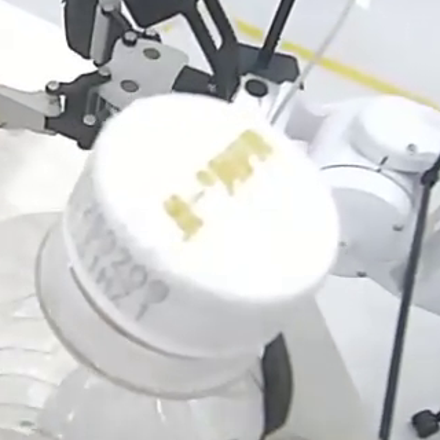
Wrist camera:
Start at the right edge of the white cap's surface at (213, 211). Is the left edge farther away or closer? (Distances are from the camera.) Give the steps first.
Normal (right, down, forward): (0.35, -0.54, -0.77)
Result: Closer.
